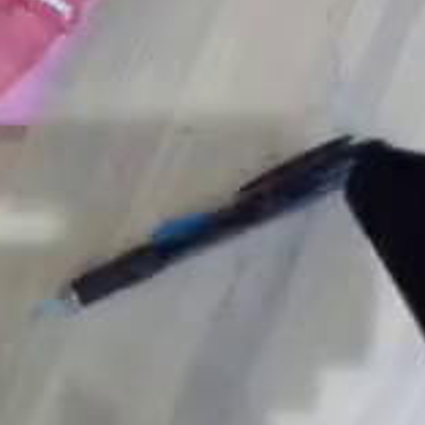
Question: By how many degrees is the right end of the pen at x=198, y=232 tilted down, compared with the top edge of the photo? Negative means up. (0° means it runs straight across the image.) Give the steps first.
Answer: Ends: right x=365, y=145; left x=43, y=313
Result: -28

